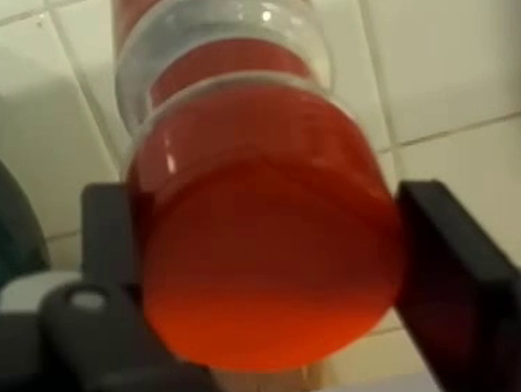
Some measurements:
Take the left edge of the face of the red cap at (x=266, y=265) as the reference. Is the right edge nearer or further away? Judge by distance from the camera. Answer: further away
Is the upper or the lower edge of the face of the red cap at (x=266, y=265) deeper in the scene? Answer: the lower edge
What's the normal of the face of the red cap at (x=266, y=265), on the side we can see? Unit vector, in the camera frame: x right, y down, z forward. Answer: [0.14, 0.51, -0.85]
